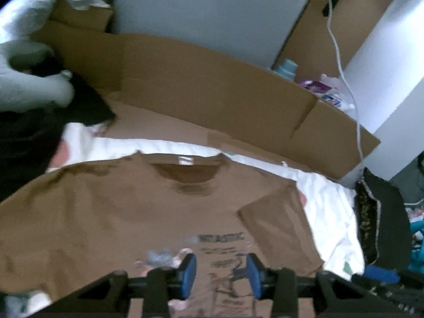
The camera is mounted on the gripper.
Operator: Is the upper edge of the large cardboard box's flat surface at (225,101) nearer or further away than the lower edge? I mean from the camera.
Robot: Nearer.
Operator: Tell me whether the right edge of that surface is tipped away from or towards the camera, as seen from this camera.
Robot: Towards.
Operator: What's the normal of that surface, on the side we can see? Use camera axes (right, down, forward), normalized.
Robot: (-0.19, 0.65, -0.73)
